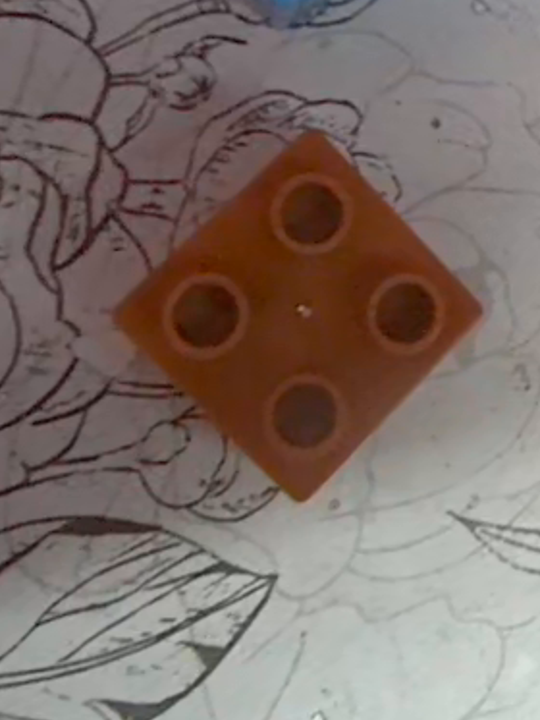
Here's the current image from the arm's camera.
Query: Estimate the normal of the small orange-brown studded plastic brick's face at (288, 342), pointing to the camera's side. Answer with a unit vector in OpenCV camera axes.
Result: x=-0.07, y=0.06, z=-1.00
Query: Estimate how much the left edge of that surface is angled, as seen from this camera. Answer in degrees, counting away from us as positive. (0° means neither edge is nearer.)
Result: 4
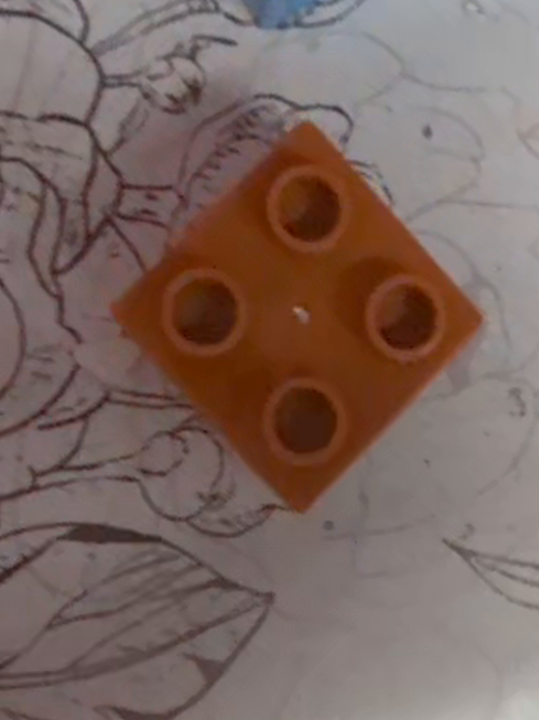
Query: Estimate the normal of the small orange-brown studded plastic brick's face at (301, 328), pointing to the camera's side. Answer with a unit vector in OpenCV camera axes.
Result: x=0.02, y=-0.02, z=-1.00
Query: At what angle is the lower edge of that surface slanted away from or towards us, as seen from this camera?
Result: 2 degrees towards us
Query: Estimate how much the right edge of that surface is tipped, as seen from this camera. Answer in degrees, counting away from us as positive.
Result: 3
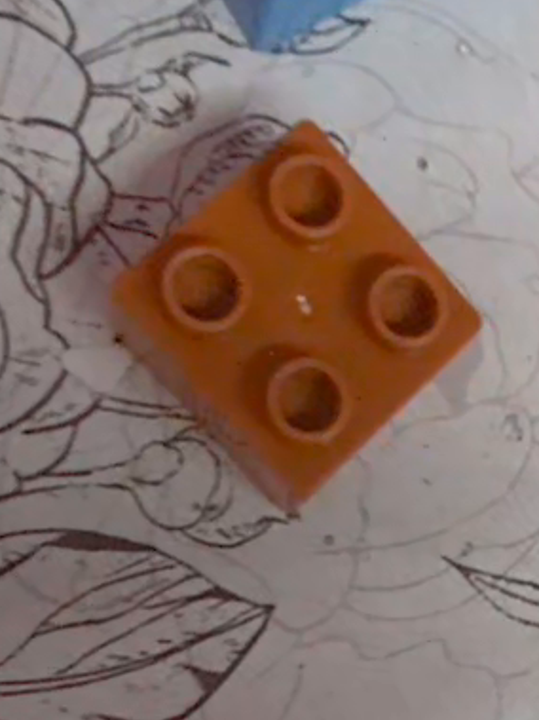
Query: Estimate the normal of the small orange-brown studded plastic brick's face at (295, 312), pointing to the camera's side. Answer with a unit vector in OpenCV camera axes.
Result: x=0.09, y=-0.19, z=-0.98
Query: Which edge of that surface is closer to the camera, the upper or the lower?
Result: the lower edge
